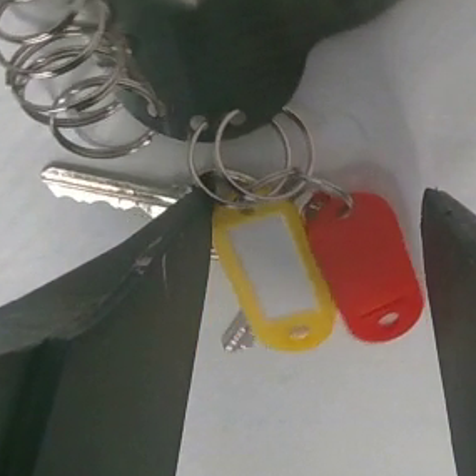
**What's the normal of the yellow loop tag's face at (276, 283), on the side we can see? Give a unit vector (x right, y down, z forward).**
x=-0.01, y=0.47, z=-0.88

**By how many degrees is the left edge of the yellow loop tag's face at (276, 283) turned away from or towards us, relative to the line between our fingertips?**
6° towards us

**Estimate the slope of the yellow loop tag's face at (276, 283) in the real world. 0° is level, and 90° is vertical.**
4°

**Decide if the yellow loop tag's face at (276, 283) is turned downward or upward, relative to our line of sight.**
Downward

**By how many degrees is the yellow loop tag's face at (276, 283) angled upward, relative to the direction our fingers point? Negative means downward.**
32

